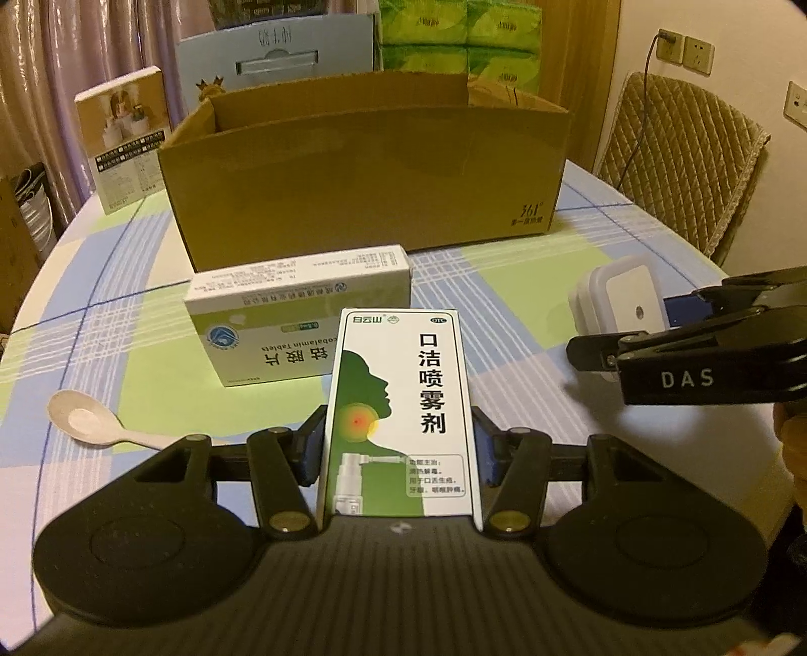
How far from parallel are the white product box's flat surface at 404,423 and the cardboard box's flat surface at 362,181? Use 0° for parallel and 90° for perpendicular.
88 deg
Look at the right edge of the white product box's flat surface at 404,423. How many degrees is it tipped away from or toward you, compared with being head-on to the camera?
away by 2 deg
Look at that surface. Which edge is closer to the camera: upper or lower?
lower
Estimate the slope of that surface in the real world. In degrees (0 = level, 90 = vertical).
2 deg
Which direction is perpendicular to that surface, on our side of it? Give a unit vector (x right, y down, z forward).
[0.02, -0.68, -0.74]
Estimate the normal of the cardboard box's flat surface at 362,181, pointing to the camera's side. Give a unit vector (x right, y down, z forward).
[0.32, 0.68, -0.66]
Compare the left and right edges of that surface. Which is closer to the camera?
left
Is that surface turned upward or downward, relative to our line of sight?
down
